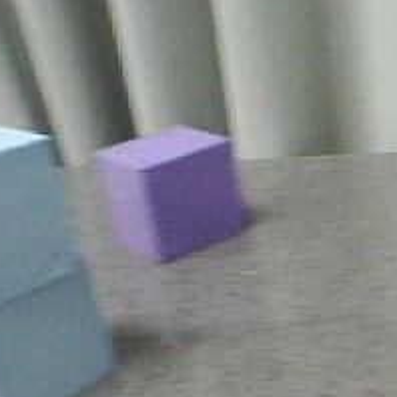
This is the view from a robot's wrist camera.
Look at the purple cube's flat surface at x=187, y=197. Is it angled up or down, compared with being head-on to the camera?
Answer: Down
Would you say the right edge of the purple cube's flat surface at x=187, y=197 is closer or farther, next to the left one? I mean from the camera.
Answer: Farther
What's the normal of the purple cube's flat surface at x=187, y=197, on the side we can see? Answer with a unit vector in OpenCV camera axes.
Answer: [0.53, 0.19, -0.83]
